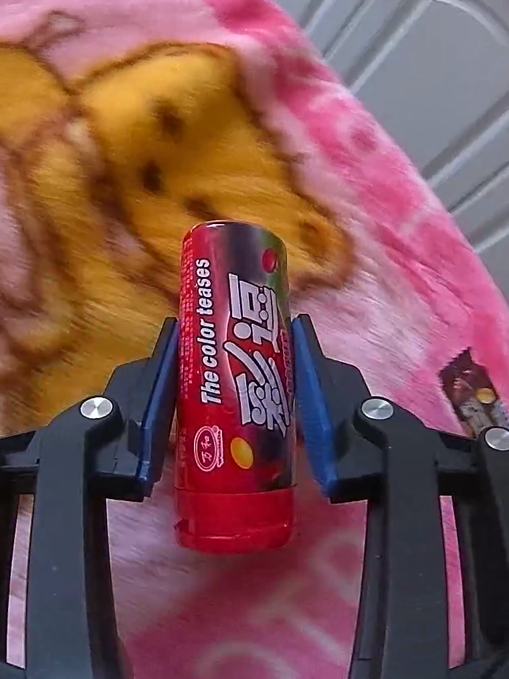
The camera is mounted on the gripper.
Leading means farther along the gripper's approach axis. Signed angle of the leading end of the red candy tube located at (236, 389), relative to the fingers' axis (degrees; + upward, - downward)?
46
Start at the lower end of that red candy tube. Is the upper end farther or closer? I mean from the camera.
Farther
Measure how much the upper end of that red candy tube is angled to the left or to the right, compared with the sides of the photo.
1 degree to the left
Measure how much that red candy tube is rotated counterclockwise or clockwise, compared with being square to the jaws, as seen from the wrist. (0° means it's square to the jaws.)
1 degree counterclockwise
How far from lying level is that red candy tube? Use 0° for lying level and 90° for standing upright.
2 degrees
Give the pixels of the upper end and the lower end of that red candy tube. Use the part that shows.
(233, 222) and (239, 553)
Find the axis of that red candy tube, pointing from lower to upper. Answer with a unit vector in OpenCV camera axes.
(-0.04, -0.97, 0.25)
